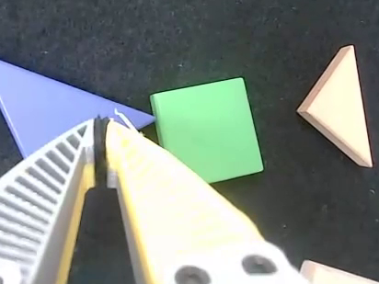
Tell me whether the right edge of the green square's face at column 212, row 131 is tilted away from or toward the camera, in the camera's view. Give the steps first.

Normal (right, down, forward): x=0.30, y=0.04, z=-0.95
Result: away from the camera

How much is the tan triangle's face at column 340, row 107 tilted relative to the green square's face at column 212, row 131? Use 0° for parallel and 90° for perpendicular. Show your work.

Normal (right, down, forward): x=0.34, y=0.06, z=-0.94
Other normal: x=0.30, y=0.04, z=-0.95
Result: 3°

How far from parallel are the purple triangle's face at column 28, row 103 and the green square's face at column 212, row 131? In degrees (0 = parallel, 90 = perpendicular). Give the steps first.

Normal (right, down, forward): x=0.25, y=-0.01, z=-0.97
Other normal: x=0.30, y=0.04, z=-0.95
Result: 4°

